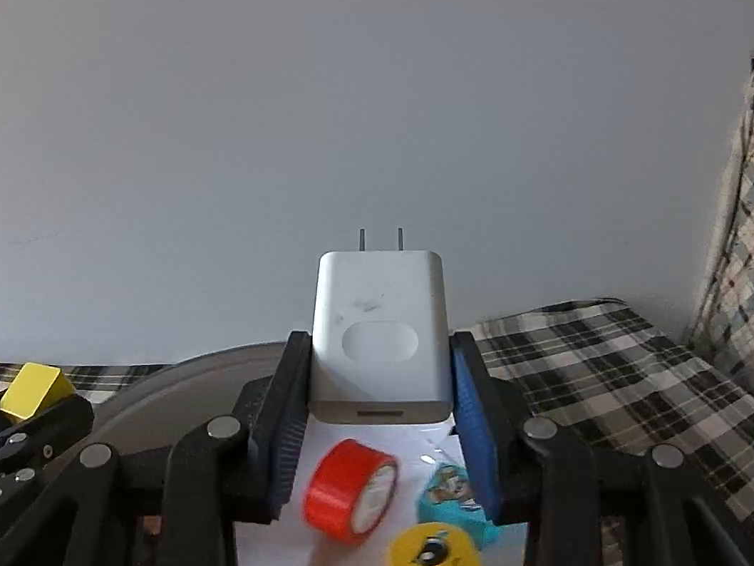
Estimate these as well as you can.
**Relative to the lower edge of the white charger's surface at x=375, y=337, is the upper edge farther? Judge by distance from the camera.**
Yes

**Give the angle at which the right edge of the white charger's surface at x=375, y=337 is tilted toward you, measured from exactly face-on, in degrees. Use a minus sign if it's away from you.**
0

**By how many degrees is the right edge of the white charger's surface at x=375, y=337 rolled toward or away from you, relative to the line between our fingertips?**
0°

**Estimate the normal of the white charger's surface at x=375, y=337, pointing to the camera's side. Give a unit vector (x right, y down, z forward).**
x=0.00, y=-0.48, z=-0.88

